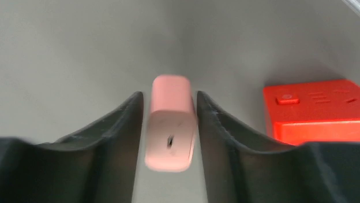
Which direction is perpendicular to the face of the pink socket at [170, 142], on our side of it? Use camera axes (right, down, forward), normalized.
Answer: x=0.06, y=0.38, z=-0.92
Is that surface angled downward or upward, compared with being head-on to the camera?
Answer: Downward.
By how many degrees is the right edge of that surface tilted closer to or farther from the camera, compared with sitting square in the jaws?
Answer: 2 deg farther from the camera.
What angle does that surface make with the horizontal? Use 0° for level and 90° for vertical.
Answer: 17 deg.
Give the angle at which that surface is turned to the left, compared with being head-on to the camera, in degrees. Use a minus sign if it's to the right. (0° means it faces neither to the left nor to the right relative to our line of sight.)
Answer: -1
